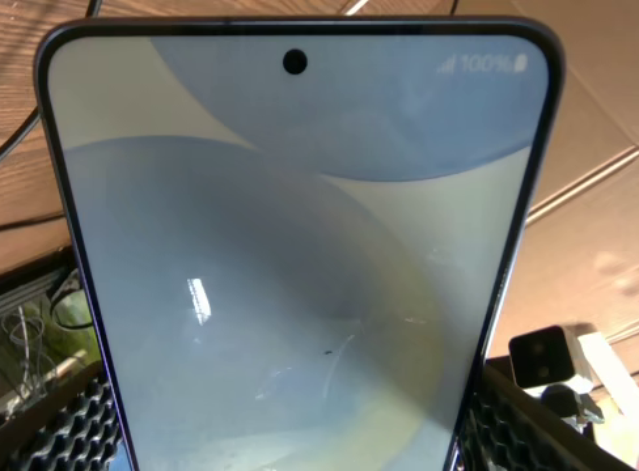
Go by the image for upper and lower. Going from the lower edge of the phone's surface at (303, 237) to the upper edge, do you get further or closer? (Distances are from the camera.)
closer
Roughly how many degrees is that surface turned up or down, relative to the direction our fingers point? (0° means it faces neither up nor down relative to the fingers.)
down by 2°
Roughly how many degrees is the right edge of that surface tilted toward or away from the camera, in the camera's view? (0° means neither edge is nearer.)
away by 1°
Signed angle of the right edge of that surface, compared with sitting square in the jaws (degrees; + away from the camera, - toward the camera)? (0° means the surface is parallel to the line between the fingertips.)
-2
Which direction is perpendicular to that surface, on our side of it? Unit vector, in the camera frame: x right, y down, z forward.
[0.05, 0.46, -0.89]
